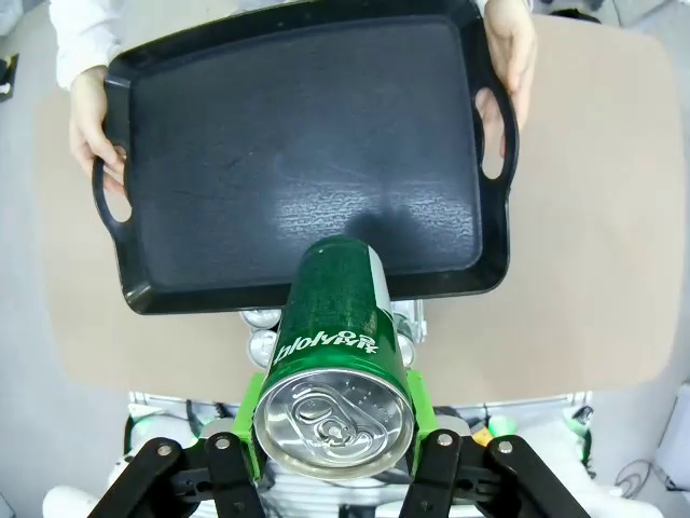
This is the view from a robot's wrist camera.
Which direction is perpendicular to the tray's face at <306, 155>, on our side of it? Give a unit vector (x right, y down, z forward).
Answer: x=-0.10, y=0.16, z=-0.98
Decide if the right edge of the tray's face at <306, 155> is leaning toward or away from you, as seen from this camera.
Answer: toward
